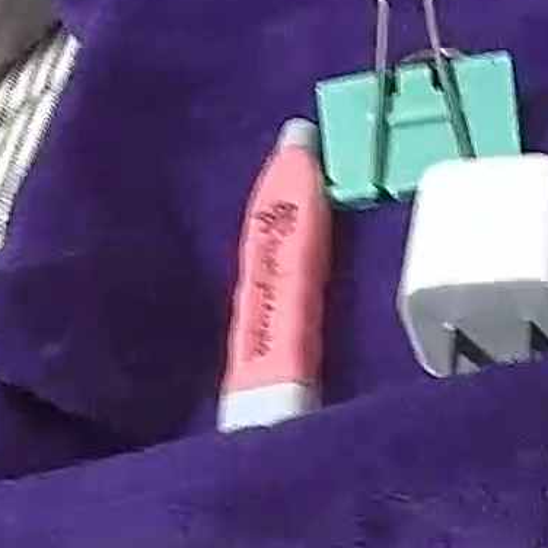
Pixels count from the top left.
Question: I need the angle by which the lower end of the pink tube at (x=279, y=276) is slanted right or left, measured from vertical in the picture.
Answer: left by 4°

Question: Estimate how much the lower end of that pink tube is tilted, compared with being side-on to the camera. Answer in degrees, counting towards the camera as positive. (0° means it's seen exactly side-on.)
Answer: 45

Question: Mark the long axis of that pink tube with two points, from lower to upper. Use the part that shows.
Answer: (x=273, y=433) and (x=295, y=120)

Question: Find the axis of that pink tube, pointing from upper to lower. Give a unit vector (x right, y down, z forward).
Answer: x=-0.04, y=0.72, z=-0.69

